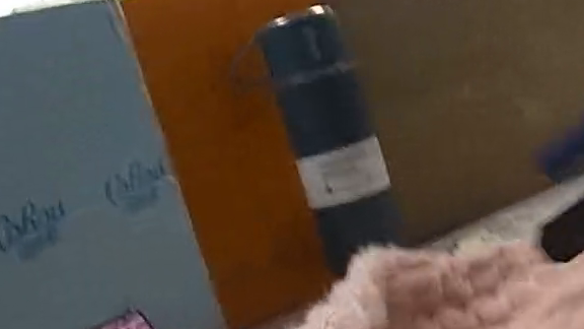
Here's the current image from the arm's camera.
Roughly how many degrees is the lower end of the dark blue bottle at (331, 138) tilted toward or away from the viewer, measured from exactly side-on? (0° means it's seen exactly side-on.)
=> 4 deg away
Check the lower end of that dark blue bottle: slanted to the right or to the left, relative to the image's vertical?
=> Right
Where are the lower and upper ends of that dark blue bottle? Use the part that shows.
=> (370, 263) and (291, 13)
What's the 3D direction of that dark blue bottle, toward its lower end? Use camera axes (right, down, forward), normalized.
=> [0.30, 0.95, 0.08]
